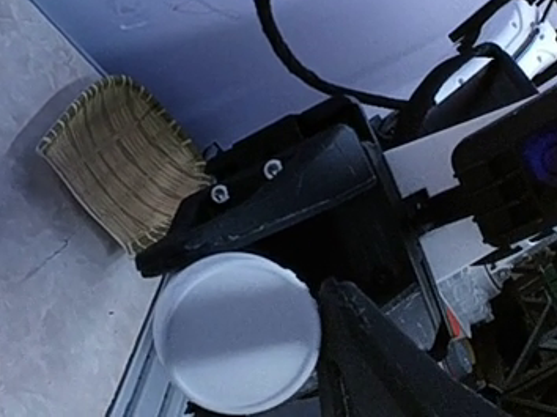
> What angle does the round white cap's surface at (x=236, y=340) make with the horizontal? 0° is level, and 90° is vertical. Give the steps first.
Normal (right, down, forward): [0.08, -0.06, -1.00]
Up: [0.76, -0.50, -0.41]
Result: 60 deg
